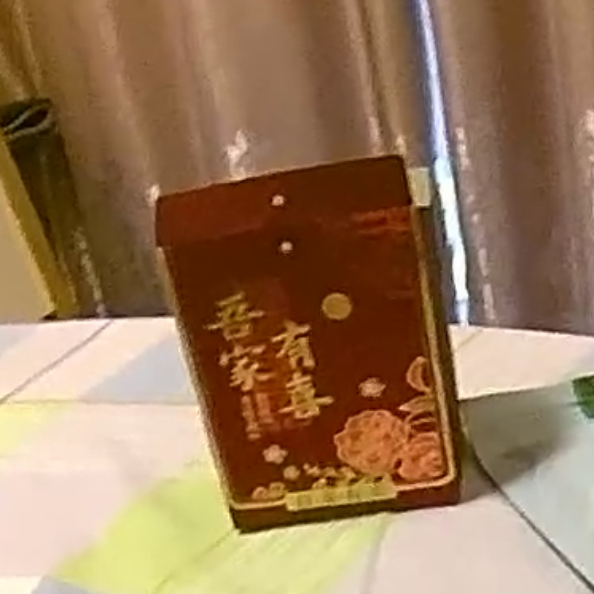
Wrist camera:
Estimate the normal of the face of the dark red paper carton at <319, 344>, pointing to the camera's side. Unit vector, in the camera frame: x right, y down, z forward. (-0.16, 0.35, -0.92)
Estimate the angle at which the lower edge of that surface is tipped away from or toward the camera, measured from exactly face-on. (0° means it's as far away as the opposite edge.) away by 23°
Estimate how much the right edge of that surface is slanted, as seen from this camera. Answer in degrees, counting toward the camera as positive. 9
